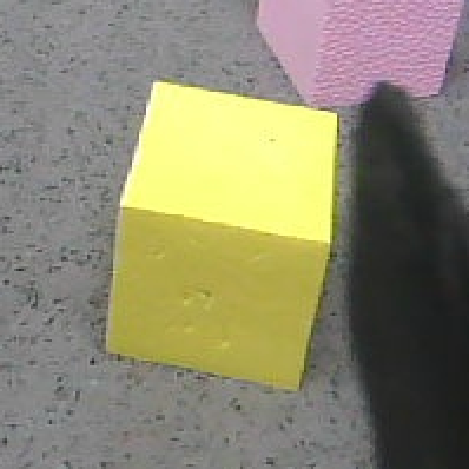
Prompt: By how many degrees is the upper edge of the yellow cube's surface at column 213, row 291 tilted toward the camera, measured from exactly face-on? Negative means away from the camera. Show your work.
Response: Normal (right, down, forward): x=-0.11, y=0.69, z=-0.72
Result: 46

